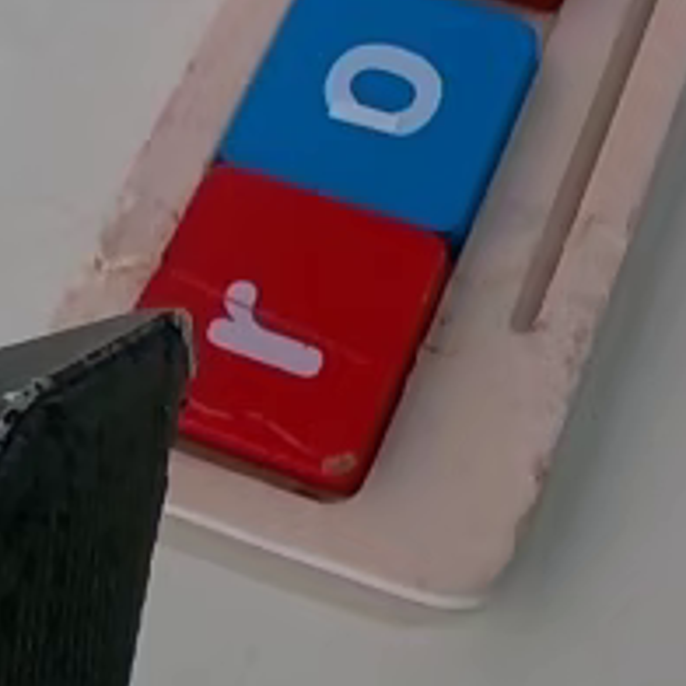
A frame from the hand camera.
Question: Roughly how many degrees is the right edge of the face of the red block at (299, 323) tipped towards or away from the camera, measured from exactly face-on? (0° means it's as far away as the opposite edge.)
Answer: 9 degrees towards.

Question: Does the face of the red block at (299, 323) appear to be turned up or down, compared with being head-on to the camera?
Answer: Up.

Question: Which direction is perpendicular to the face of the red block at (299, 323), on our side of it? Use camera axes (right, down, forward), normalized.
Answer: x=-0.11, y=-0.36, z=-0.93

